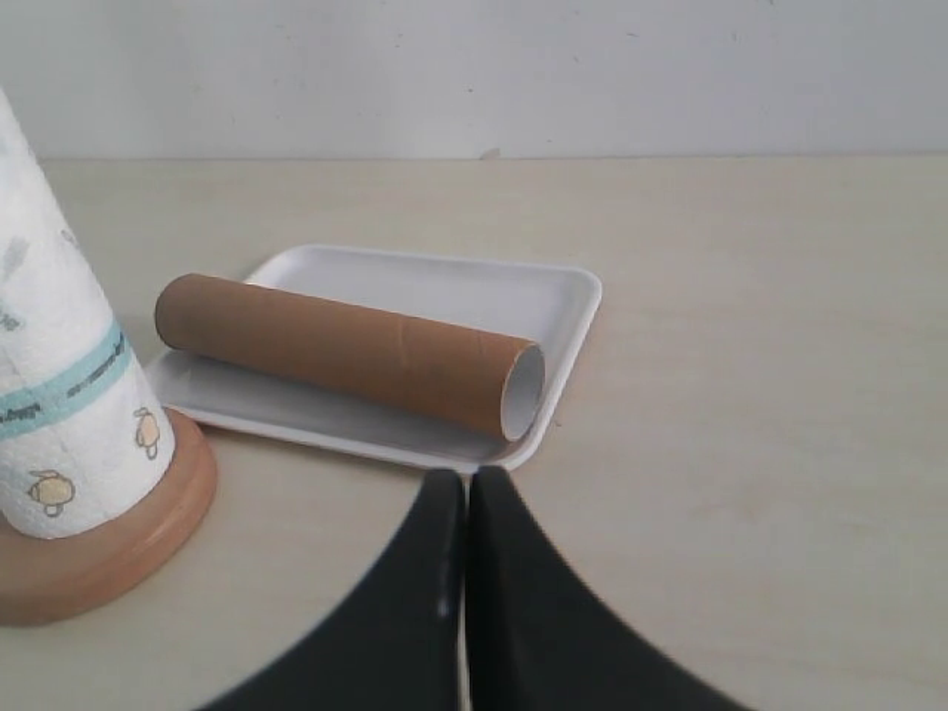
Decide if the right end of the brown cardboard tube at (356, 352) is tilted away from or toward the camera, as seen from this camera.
toward
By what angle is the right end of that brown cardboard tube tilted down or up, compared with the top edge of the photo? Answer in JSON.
{"direction": "down", "degrees": 15}
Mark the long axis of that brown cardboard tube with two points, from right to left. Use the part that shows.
(538, 401) and (157, 299)
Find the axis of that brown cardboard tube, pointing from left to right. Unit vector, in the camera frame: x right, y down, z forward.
(0.87, 0.21, -0.45)
